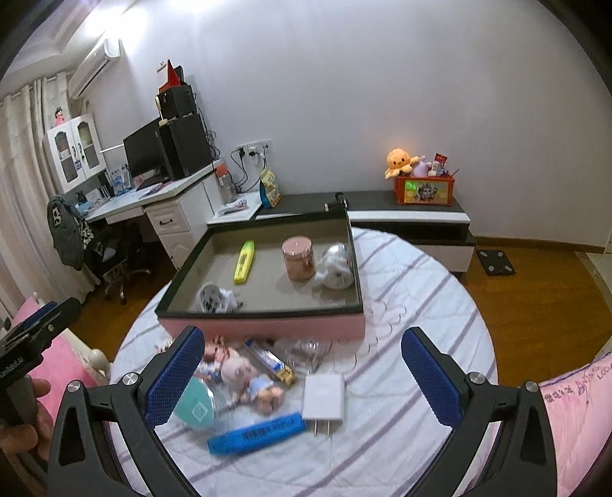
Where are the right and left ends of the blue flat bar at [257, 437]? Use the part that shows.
[304, 419] and [208, 450]

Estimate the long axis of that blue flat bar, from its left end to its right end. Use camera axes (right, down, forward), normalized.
[0.90, -0.31, 0.30]

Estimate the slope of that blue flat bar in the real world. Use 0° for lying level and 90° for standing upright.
3 degrees

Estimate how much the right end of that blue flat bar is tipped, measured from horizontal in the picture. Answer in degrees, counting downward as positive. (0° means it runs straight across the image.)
-18

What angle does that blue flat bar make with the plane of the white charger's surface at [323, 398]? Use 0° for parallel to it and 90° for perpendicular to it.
6 degrees

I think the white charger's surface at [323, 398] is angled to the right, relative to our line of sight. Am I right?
no

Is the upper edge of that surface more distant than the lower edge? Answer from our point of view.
yes

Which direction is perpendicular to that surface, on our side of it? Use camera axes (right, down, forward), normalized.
[-0.20, -0.79, -0.58]

